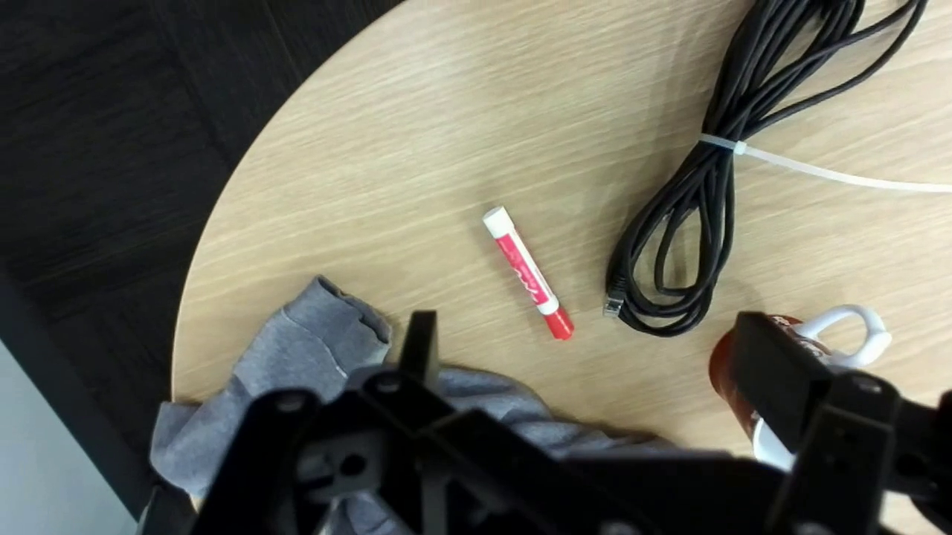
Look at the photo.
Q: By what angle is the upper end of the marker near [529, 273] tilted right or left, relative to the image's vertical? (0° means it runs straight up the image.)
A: 32 deg left
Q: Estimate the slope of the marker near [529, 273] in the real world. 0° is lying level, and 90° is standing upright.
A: 2 deg
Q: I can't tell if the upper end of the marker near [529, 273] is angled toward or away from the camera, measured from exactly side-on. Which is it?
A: Toward
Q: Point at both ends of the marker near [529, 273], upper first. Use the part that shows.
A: [490, 210] and [569, 338]
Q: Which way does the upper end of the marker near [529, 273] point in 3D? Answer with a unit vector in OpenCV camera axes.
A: x=-0.52, y=-0.79, z=-0.32
